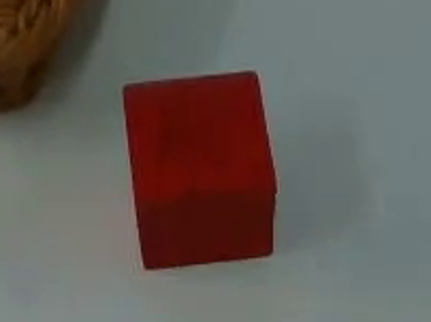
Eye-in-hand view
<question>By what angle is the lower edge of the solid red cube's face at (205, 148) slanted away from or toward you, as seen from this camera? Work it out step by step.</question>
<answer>Normal (right, down, forward): [-0.05, -0.57, -0.82]
Result: 35 deg toward.</answer>
